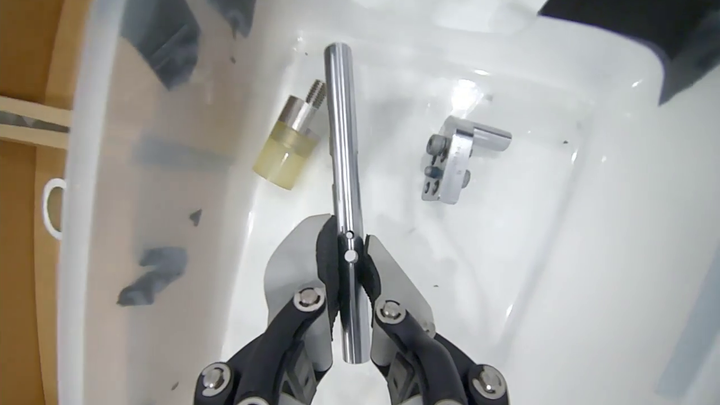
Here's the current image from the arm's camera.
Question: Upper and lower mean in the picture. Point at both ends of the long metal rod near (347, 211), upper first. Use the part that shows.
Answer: (337, 43) and (356, 363)

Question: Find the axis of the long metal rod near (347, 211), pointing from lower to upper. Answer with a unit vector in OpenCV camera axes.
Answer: x=-0.06, y=-1.00, z=0.06

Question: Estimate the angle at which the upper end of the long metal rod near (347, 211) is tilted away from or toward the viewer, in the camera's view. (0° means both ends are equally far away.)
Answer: away from the viewer by 2 deg

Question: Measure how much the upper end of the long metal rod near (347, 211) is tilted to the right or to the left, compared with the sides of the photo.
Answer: to the left by 3 deg

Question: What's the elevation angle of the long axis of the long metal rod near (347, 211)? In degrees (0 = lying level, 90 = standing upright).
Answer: 2 deg

